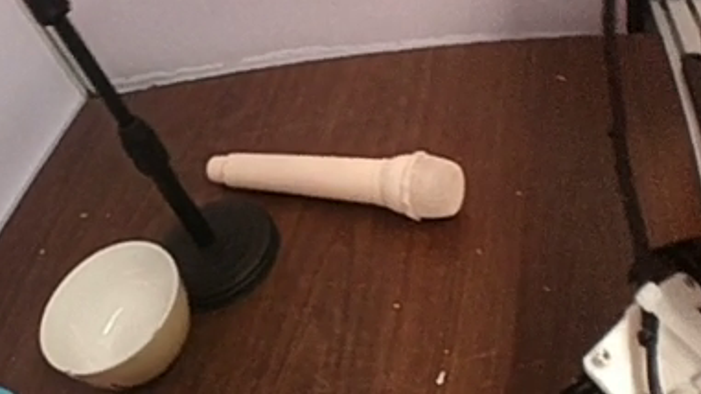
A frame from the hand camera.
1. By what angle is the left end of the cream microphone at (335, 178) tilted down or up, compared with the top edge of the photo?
5° up.
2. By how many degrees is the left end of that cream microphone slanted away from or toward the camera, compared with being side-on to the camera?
35° away from the camera.
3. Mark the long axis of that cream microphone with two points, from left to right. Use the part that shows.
(206, 168) and (464, 191)
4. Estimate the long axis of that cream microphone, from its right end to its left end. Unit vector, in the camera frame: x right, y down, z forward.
x=-0.84, y=-0.09, z=0.53
